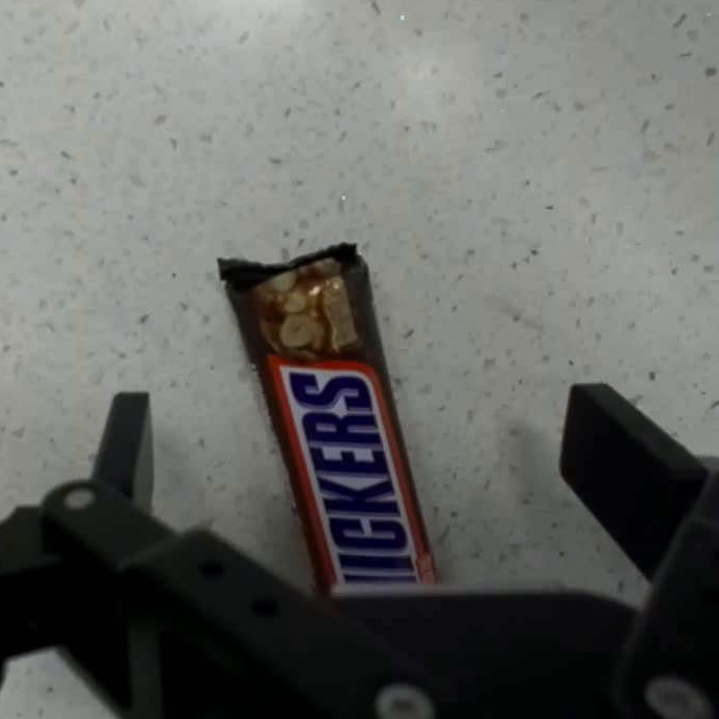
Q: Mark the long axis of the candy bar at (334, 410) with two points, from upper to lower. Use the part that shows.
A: (289, 239) and (382, 593)
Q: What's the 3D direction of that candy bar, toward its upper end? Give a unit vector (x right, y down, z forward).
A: (-0.23, -0.95, -0.21)
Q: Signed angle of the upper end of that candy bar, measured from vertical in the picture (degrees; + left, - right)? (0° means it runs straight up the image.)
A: 15
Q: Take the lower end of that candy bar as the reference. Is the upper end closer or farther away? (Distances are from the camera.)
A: Closer.
